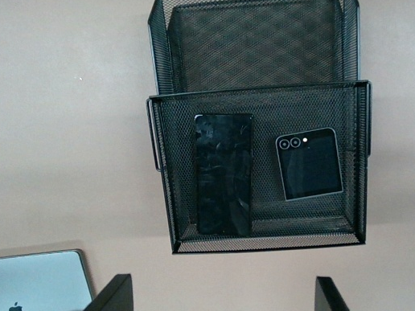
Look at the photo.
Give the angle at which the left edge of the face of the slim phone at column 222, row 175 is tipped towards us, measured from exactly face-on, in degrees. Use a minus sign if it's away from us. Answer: -8
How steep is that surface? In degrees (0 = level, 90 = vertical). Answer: 2 degrees.
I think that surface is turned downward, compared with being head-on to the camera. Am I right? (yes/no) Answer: Yes.
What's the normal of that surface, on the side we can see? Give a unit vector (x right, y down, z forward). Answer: [-0.18, 0.18, -0.97]
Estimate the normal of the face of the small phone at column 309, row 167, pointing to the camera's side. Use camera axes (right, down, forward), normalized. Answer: [-0.18, 0.16, -0.97]
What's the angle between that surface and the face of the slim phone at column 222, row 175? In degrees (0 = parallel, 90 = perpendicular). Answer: 1 degree.
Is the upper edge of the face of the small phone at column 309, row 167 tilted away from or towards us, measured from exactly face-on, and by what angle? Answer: Towards by 12 degrees.
